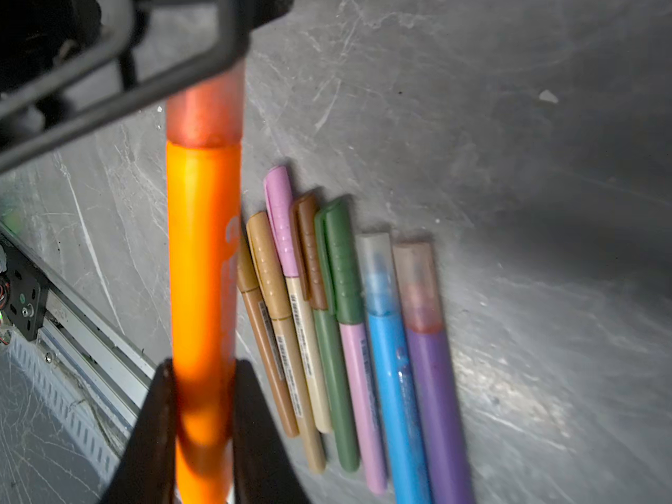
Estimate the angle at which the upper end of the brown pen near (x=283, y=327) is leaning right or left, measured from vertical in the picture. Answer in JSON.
{"direction": "left", "degrees": 14}
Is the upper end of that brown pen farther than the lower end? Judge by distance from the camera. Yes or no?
no
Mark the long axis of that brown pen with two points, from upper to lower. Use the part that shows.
(x=255, y=213) and (x=319, y=473)
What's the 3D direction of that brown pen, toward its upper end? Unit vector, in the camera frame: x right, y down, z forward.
(-0.23, -0.96, -0.16)
